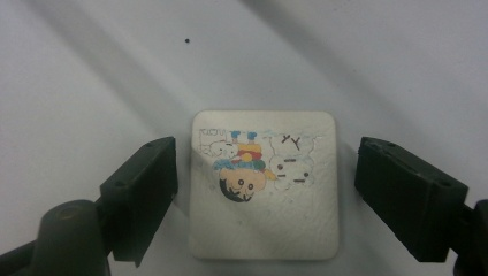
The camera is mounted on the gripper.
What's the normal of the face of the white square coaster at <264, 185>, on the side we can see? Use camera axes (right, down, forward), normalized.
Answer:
(-0.03, -0.12, -0.99)
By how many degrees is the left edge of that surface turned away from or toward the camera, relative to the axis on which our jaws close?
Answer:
Away from the camera by 2 degrees
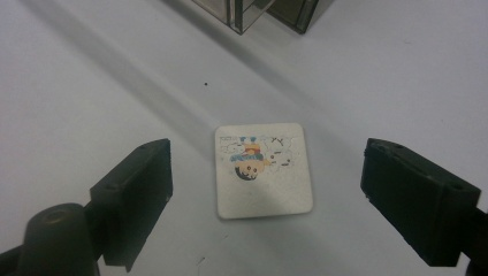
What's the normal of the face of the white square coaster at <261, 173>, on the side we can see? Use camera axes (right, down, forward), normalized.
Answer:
(0.05, -0.29, -0.95)
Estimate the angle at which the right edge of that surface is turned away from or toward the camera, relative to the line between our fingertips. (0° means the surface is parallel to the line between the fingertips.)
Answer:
Away from the camera by 2 degrees
